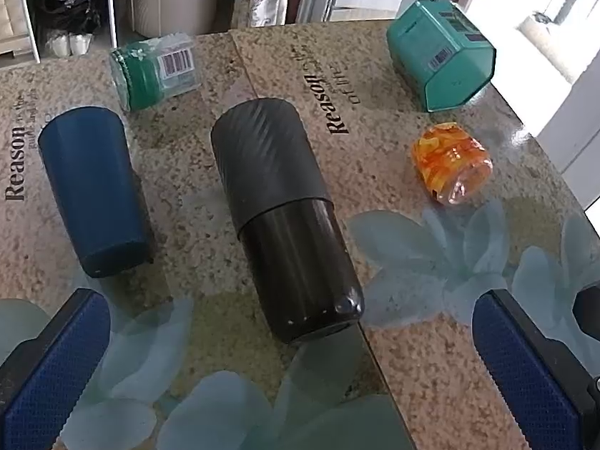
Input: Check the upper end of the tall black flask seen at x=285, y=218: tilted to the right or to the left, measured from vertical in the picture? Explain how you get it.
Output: Ends: upper x=251, y=99; lower x=320, y=336
Result: to the left
